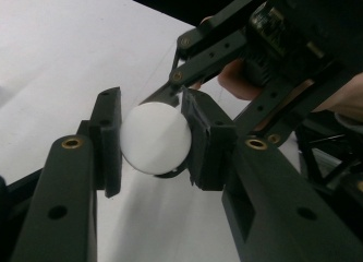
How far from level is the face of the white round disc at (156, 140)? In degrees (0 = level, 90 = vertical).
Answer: 31°
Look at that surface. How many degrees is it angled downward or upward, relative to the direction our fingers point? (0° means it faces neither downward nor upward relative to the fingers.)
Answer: 28° upward
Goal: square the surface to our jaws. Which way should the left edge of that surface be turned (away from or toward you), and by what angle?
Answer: Turn it 1° away from me
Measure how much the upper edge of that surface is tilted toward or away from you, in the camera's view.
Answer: 8° away from me
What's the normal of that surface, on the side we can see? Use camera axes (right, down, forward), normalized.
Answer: [0.21, -0.18, -0.96]
